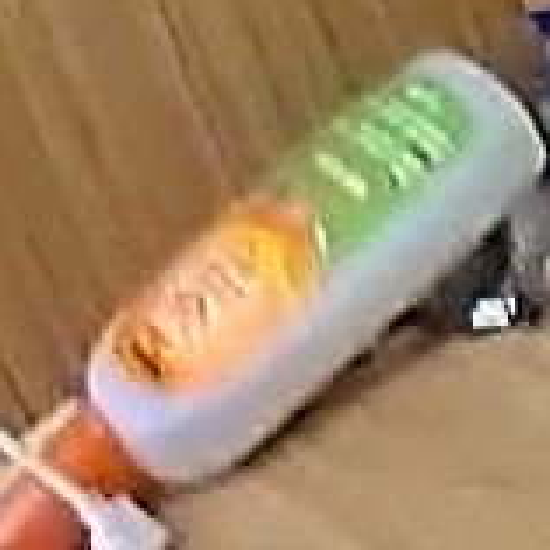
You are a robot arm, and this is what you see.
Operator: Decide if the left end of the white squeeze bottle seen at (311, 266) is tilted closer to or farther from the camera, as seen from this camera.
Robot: Closer.
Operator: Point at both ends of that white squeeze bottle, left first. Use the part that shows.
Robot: (123, 455) and (510, 85)
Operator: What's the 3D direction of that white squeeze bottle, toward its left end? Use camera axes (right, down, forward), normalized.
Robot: (-0.74, 0.65, -0.14)
